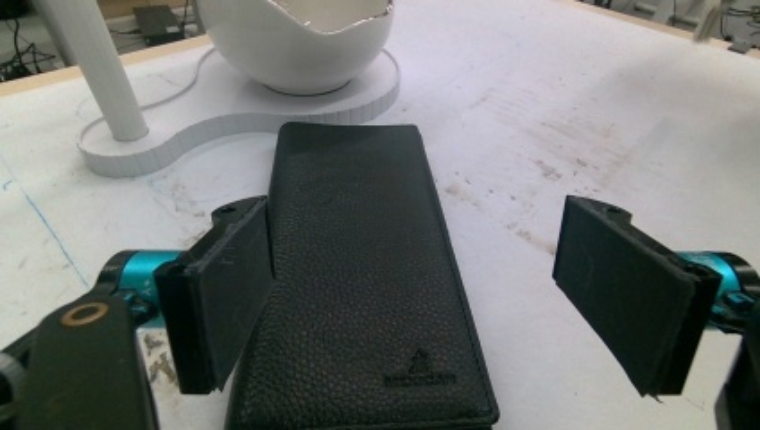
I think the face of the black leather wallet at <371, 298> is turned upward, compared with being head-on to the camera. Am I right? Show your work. Normal (right, down, forward): (0.07, -0.71, -0.70)
Result: Yes
